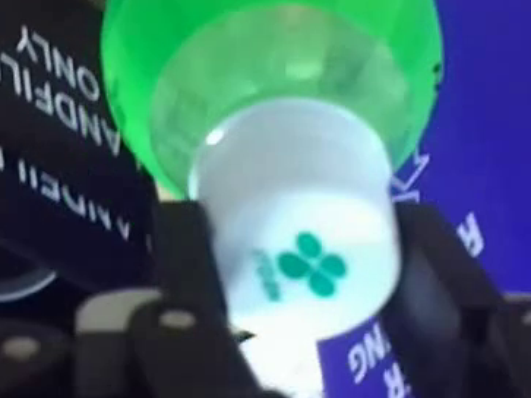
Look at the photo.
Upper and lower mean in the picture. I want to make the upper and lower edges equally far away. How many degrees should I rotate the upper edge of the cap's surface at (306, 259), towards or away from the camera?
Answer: turn it 23 degrees away from the camera
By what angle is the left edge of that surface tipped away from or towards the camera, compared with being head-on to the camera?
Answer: 7 degrees towards the camera
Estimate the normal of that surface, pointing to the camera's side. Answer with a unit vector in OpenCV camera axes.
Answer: (0.07, 0.34, -0.94)
